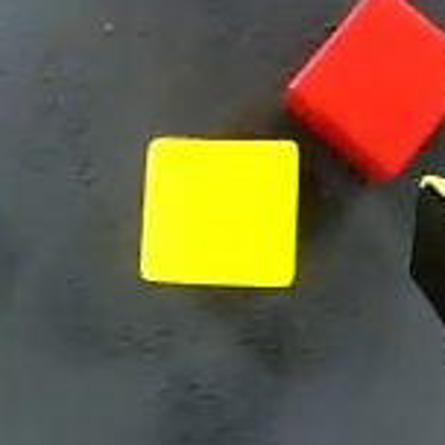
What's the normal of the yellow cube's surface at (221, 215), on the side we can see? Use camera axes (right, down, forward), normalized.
x=-0.06, y=0.00, z=-1.00
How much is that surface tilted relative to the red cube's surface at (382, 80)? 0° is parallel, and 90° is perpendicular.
3 deg
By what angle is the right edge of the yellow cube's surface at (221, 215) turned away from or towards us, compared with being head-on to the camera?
towards by 4 deg
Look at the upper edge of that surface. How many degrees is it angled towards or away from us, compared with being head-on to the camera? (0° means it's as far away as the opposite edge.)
away by 1 deg
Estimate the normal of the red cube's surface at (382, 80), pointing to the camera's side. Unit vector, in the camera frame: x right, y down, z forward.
x=-0.08, y=0.05, z=-1.00
